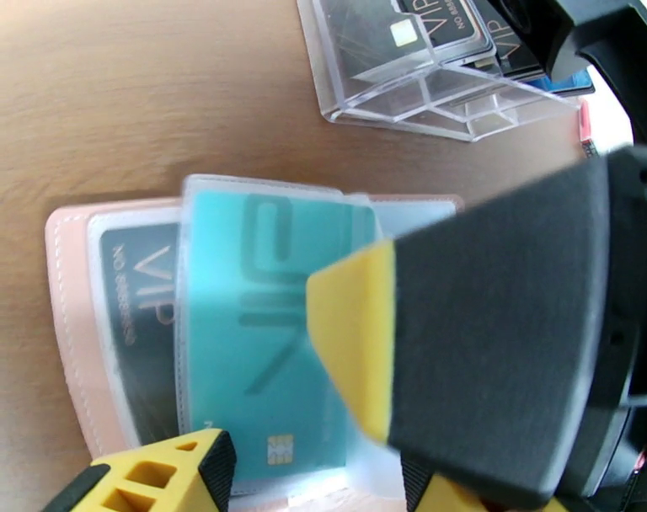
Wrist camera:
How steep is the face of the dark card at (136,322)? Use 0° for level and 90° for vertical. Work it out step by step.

Normal (right, down, forward): [0.41, -0.11, -0.90]
Up: [0.46, -0.12, -0.88]
Result: 3 degrees

